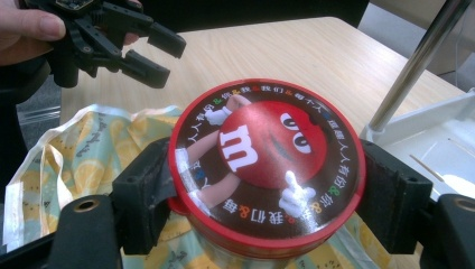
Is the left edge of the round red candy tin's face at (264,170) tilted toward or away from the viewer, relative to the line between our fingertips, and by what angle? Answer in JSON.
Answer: {"direction": "toward", "degrees": 3}
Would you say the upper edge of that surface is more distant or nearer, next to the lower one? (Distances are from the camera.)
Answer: More distant
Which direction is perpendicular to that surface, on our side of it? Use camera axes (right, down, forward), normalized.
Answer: x=0.06, y=-0.55, z=-0.84
